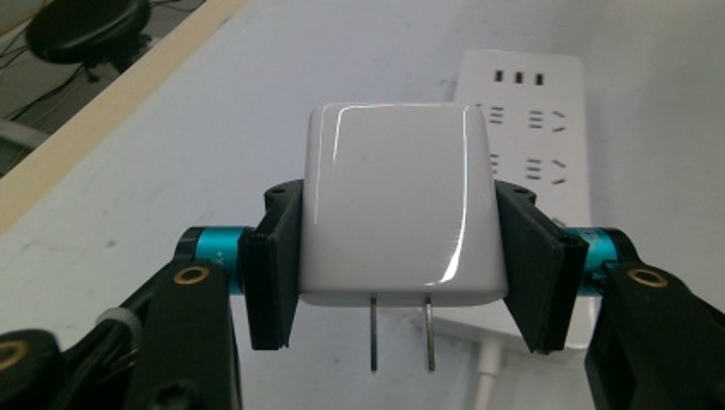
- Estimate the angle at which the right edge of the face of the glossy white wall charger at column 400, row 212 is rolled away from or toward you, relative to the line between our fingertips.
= Toward by 2 degrees.
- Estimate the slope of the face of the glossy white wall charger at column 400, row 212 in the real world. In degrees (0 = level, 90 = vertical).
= 13 degrees.
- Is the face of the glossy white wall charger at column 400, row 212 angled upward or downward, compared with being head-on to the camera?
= Up.
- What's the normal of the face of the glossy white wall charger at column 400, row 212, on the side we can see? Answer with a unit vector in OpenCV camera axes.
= [-0.03, -0.36, -0.93]
